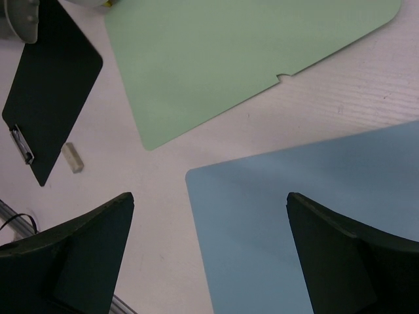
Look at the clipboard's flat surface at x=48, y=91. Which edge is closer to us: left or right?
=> right
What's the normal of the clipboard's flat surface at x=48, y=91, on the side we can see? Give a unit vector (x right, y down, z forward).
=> [-0.53, 0.08, -0.85]
